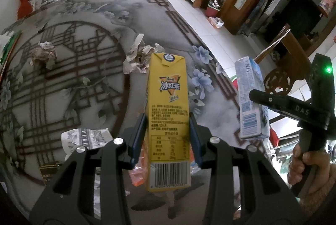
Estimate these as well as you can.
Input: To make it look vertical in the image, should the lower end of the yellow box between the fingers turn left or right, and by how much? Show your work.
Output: Ends: lower (169,191); upper (165,53)
Result: Turn it 2 deg left.
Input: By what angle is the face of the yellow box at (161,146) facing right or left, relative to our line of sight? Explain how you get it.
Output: Normal (right, down, forward): (0.27, -0.19, -0.94)
Result: 13 deg right.
